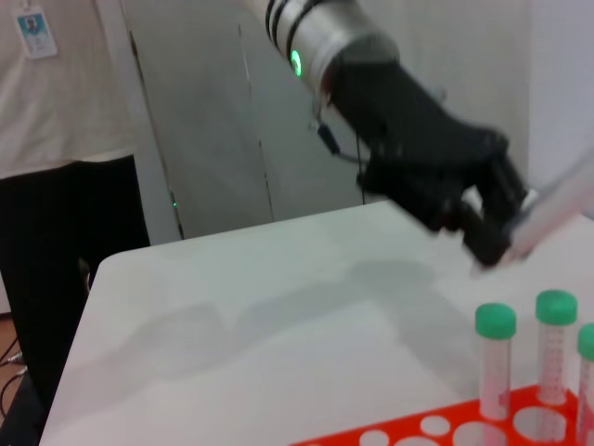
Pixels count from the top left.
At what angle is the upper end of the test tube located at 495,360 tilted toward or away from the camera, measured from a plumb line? 3 degrees toward
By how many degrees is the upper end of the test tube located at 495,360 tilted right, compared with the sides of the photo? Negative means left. 1
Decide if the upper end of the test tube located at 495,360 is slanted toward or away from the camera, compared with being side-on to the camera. toward
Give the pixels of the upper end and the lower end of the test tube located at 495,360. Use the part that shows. 496,303 and 493,420
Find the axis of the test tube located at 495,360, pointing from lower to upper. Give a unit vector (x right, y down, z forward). (-0.13, -0.89, -0.43)
